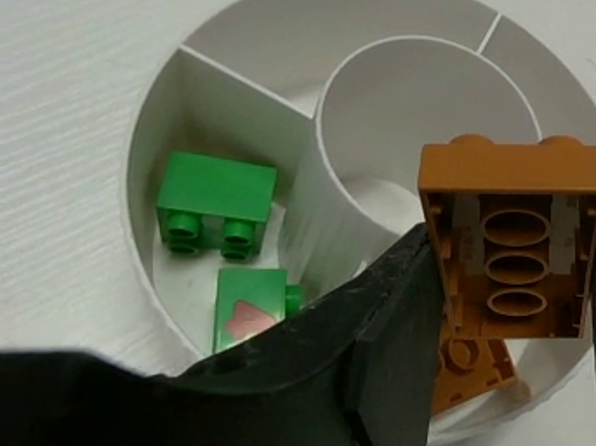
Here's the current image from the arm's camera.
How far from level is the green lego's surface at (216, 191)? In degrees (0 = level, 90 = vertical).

5°.

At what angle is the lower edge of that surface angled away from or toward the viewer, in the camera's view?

20° toward the viewer.

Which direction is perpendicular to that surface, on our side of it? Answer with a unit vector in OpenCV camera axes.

x=0.05, y=-0.30, z=-0.95

